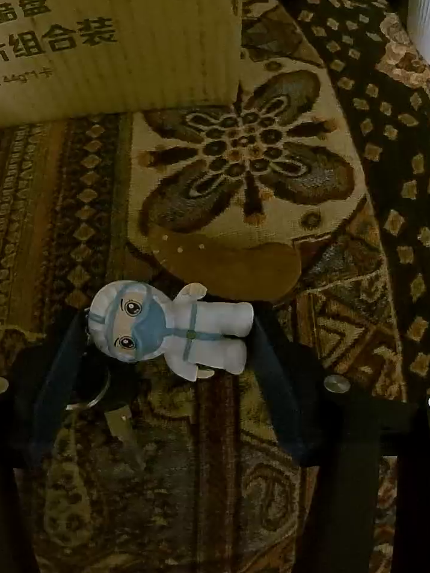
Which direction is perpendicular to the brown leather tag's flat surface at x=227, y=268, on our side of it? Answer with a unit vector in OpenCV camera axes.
[0.01, -0.33, -0.94]
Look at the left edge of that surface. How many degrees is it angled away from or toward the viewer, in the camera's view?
2 degrees toward
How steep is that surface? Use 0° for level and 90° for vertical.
3 degrees
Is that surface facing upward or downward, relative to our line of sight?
Up
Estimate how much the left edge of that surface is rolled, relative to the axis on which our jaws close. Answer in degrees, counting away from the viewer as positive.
7
